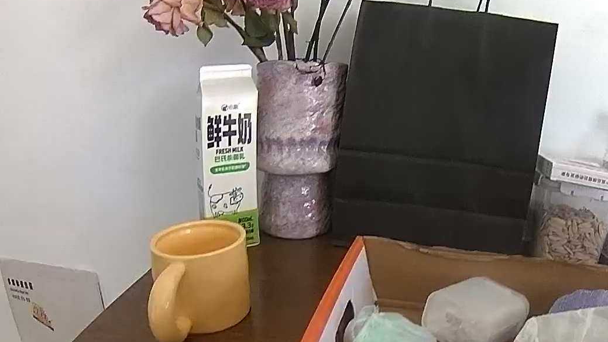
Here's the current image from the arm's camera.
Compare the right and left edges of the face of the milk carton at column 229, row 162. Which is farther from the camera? Right
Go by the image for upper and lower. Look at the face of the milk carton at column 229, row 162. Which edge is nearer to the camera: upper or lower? Upper
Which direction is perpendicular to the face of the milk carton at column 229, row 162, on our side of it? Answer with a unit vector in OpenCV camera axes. x=0.35, y=0.18, z=-0.92
